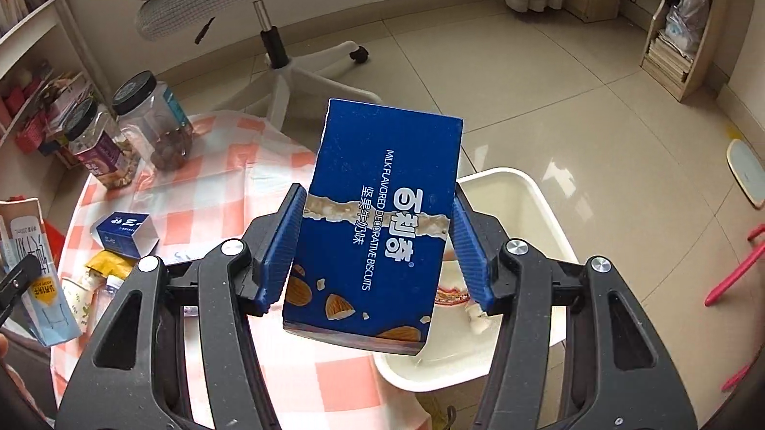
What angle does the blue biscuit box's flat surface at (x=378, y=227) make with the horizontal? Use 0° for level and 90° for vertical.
22°

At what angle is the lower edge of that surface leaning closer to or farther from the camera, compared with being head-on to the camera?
closer by 4°

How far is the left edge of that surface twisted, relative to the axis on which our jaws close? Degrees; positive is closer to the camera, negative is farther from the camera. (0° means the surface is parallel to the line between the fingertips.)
0

